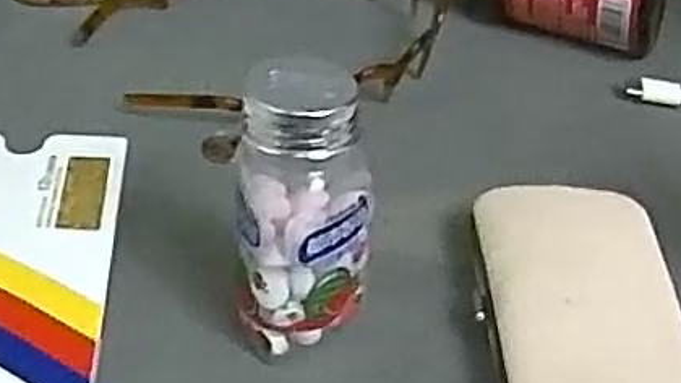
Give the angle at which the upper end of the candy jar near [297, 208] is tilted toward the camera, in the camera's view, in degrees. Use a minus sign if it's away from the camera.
29
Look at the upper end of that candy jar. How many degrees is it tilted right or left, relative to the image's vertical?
left by 1 deg
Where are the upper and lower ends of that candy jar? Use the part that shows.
[292, 60] and [298, 357]
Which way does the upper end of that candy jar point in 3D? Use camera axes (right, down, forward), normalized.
(0.01, -0.88, -0.47)
